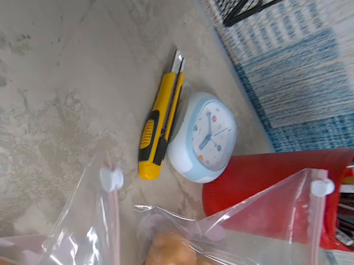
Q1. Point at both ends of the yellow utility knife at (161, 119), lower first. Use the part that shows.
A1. (144, 179) and (180, 50)

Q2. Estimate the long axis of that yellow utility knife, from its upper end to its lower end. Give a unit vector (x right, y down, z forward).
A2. x=-0.22, y=0.88, z=-0.42

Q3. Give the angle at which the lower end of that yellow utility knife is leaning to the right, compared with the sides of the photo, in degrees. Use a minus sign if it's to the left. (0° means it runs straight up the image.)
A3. -16

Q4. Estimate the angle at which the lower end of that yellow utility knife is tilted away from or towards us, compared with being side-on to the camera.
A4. 28° towards

